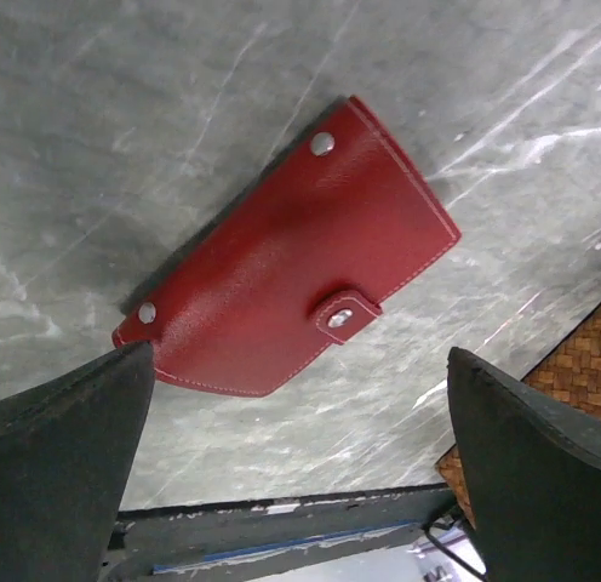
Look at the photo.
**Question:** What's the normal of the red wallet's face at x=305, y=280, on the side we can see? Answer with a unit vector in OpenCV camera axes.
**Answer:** [0.40, 0.65, -0.64]

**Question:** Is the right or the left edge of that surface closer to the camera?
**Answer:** the left edge

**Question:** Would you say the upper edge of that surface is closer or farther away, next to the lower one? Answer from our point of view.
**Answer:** closer

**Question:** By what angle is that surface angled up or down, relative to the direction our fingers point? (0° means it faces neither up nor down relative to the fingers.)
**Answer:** up by 5°

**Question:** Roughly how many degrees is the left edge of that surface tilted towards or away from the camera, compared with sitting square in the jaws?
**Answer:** towards the camera by 25°

